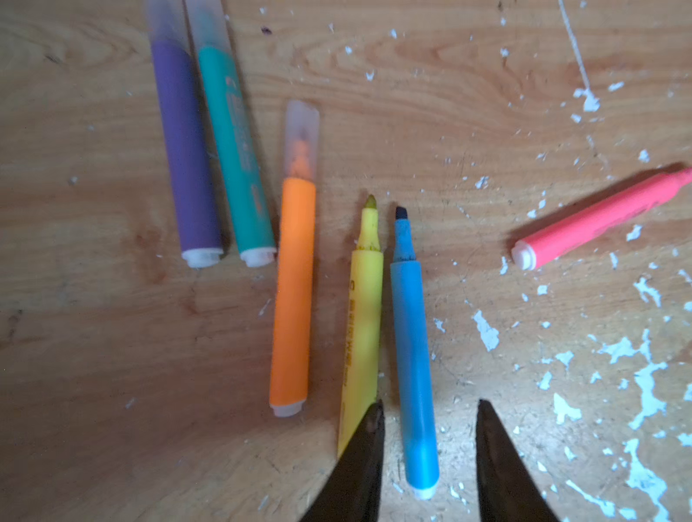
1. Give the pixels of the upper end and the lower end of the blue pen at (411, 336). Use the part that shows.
(401, 206) and (424, 500)
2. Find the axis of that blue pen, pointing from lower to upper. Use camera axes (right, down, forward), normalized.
x=-0.06, y=-0.99, z=0.11
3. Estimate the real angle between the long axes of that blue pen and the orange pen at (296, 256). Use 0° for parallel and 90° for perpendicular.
5 degrees.
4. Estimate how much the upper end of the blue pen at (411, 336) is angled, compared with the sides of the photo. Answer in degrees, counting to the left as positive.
4
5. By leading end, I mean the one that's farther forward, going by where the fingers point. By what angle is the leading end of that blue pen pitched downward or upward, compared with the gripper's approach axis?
57 degrees upward.
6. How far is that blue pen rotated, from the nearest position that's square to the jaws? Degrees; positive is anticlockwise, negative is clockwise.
6
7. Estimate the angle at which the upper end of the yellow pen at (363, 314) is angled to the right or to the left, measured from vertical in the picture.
5 degrees to the right.
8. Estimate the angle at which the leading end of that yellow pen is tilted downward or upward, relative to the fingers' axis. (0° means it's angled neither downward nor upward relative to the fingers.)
56 degrees upward.
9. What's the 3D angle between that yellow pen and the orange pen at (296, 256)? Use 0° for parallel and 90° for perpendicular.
4 degrees.
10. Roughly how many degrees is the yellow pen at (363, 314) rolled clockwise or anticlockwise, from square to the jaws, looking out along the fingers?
5 degrees clockwise.
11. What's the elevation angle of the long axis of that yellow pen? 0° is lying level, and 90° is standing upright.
0 degrees.
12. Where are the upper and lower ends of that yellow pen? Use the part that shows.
(373, 195) and (352, 455)
